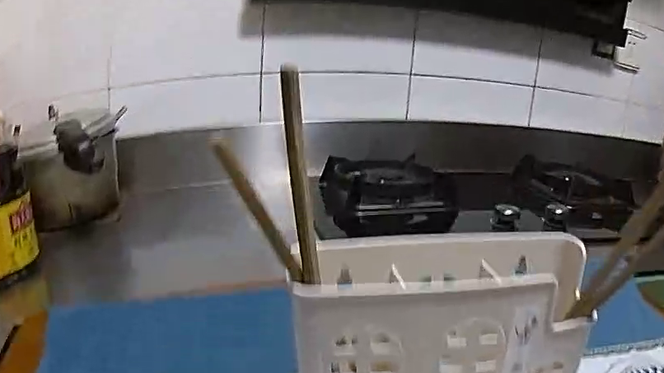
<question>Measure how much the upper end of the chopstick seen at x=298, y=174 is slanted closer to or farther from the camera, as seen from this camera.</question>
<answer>Closer to the camera by 16 degrees</answer>
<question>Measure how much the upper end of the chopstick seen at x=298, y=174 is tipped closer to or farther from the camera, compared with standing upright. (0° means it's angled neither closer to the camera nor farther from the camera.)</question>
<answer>Farther from the camera by 1 degree</answer>
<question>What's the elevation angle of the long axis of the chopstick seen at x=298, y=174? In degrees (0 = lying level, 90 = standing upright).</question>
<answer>84 degrees</answer>
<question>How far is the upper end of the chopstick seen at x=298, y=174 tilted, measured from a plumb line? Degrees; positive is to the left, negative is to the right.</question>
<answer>6</answer>
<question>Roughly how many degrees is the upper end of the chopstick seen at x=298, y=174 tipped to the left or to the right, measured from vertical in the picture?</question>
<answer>To the left by 7 degrees</answer>
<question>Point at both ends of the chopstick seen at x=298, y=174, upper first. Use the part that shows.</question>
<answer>x=287, y=65 and x=313, y=284</answer>
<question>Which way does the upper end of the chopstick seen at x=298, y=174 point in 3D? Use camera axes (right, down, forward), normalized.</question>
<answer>(-0.10, -0.95, -0.30)</answer>
